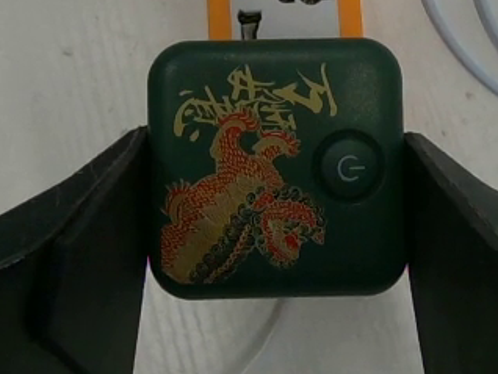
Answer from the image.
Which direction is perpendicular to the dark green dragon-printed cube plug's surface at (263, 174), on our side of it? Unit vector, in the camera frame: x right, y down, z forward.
(-0.05, 0.07, -1.00)

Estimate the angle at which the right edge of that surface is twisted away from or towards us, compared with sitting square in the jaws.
0°

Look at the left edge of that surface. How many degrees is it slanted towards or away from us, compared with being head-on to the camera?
away from us by 2°

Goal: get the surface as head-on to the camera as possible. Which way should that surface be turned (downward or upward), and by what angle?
turn it upward by 3°

